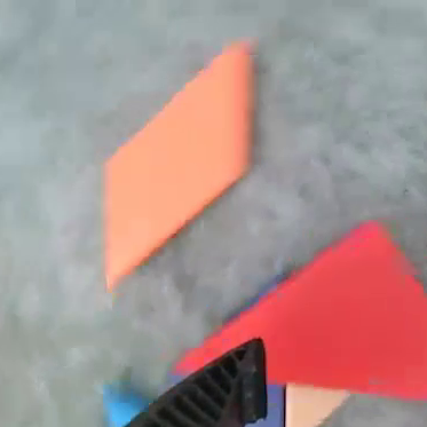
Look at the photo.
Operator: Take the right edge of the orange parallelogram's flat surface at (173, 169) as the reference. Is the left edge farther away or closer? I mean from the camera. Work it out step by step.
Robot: Normal (right, down, forward): (-0.10, 0.04, -0.99)
Result: farther away
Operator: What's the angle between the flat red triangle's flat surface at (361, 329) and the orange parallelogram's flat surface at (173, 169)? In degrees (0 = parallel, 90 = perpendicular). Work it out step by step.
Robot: Normal (right, down, forward): (-0.05, -0.01, -1.00)
Other normal: (-0.10, 0.04, -0.99)
Result: 4°
